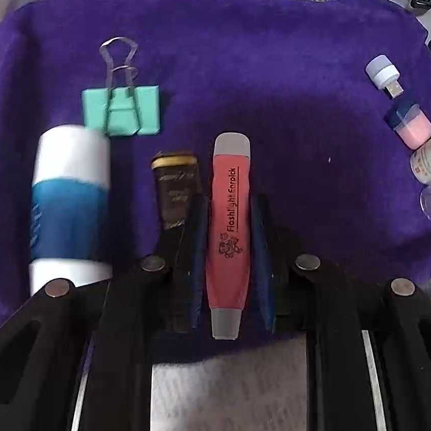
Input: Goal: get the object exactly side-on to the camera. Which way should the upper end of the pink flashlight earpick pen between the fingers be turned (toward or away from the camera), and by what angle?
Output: turn it 10° toward the camera
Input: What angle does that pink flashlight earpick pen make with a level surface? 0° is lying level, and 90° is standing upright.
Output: 2°
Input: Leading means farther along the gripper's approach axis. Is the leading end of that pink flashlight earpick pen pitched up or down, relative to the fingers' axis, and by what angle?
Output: 45° up
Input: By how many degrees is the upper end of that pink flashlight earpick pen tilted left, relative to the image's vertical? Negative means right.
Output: -2
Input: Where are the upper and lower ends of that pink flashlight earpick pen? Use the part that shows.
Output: (231,132) and (224,339)
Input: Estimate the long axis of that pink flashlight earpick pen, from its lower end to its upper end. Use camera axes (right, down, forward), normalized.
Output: [0.05, -0.97, 0.22]
